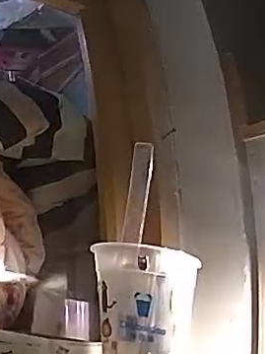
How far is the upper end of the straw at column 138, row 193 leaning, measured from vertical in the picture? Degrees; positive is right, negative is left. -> 8
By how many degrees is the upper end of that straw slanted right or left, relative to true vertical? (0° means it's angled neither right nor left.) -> Right by 13 deg
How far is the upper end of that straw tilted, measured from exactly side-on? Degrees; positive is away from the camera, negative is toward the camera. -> 1
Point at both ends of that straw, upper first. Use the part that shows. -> column 144, row 141 and column 130, row 244
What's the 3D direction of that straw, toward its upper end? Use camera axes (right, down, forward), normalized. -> (0.21, -0.98, 0.04)
